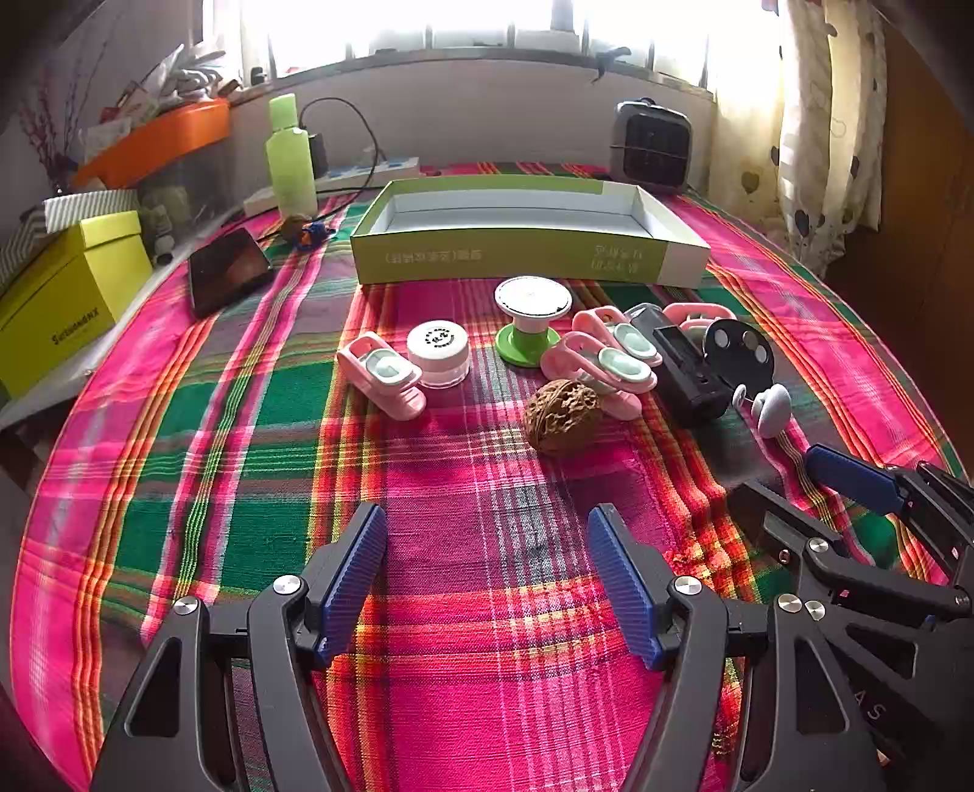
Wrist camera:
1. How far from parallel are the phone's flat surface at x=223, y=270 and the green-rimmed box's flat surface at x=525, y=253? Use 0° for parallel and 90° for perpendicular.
86 degrees.
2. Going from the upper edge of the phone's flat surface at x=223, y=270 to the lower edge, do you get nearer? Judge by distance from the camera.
Yep.
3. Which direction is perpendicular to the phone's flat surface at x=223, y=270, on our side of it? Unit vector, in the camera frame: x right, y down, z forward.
x=0.02, y=-0.65, z=-0.76
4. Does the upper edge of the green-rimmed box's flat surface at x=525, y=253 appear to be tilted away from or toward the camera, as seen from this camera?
Toward.
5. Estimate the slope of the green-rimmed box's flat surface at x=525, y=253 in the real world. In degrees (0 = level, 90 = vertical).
89 degrees.
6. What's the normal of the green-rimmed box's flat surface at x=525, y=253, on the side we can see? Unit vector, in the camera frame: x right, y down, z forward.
x=0.04, y=0.71, z=-0.70
